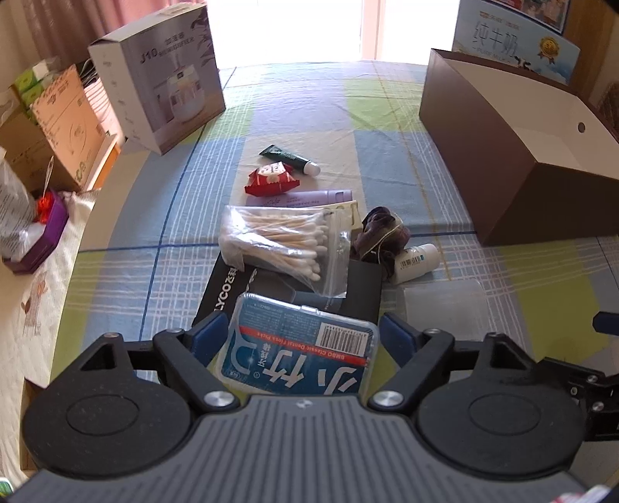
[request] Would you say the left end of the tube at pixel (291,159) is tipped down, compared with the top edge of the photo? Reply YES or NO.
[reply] NO
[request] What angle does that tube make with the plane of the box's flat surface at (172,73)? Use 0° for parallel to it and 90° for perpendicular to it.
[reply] 82°
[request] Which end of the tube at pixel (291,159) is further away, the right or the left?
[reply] left
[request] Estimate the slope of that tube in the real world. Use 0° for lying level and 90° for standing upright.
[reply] 6°
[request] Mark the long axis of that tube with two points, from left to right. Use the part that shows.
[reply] (262,147) and (320,172)
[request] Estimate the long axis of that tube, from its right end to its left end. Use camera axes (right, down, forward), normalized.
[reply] [-0.76, -0.48, 0.43]
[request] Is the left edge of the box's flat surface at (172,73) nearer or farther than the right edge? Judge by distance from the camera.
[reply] nearer
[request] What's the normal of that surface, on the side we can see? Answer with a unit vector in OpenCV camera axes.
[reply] [0.82, 0.49, -0.30]
